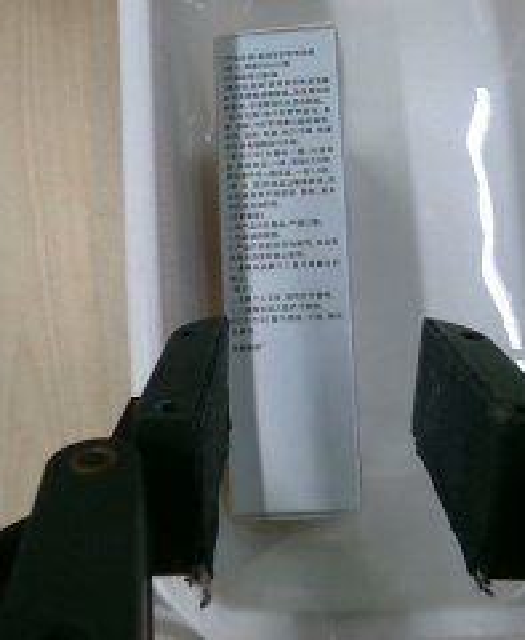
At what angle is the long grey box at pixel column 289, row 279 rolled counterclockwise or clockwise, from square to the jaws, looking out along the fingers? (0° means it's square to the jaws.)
counterclockwise by 4°
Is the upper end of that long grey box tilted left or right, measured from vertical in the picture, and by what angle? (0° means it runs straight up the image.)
left by 3°
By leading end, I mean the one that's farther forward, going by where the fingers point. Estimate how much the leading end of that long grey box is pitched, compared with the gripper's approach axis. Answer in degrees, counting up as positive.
68
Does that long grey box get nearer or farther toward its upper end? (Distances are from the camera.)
farther
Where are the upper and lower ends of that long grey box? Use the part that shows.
column 274, row 29 and column 302, row 515
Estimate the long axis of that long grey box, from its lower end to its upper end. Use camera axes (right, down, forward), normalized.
x=-0.05, y=-1.00, z=0.08
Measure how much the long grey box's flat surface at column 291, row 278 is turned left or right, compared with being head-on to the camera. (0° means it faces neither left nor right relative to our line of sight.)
left by 1°
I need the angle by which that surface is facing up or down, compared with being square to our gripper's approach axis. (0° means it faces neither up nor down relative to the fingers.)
up by 22°
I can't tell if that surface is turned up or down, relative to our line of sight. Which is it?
up
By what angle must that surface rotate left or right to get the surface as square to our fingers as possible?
turn it right by 4°
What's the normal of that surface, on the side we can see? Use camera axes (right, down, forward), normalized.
x=-0.06, y=-0.08, z=-0.99
